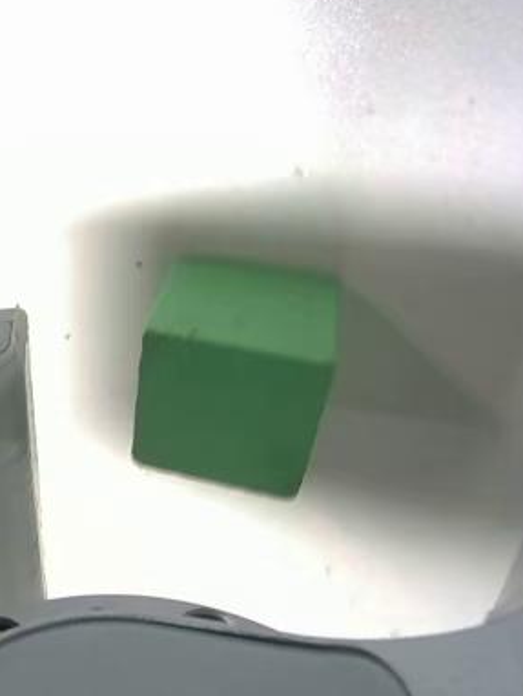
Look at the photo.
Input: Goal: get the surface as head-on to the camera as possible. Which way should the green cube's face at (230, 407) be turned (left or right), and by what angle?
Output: Turn it right by 9 deg
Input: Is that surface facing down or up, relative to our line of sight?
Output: Down
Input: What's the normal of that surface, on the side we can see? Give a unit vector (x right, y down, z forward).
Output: x=-0.09, y=0.50, z=-0.86
